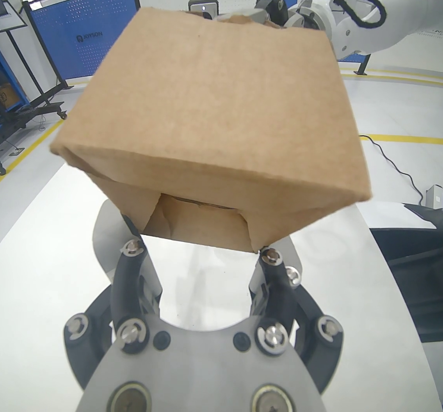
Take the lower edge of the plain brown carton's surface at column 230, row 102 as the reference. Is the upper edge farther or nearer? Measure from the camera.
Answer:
Farther
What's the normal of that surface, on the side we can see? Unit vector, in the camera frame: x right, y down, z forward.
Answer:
(0.10, -0.39, -0.92)
